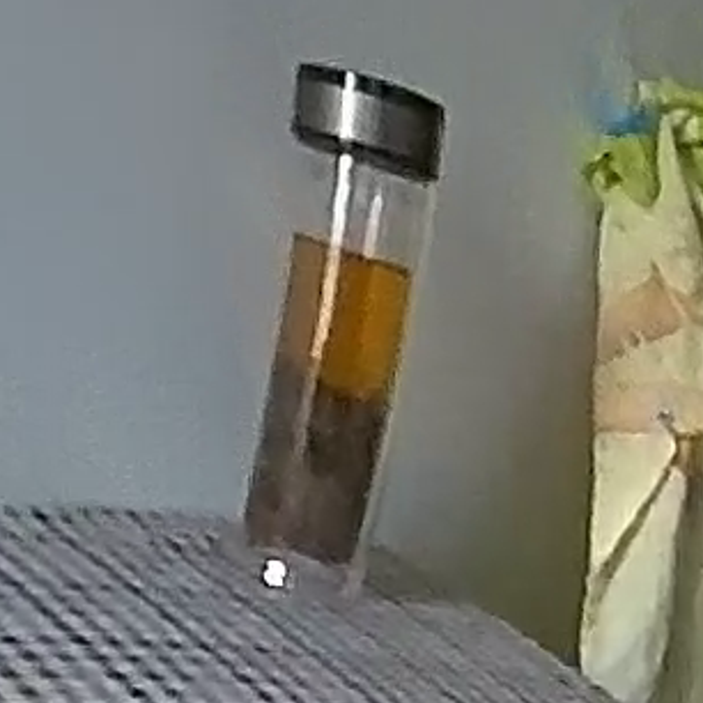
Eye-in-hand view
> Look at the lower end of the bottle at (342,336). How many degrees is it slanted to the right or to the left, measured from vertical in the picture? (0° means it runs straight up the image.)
Left by 10 degrees.
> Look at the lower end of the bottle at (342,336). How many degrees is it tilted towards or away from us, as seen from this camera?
Away by 4 degrees.
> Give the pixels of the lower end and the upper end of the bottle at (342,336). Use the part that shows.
(287,591) and (376,78)
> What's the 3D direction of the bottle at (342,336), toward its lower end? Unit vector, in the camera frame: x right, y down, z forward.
[-0.25, 0.96, 0.07]
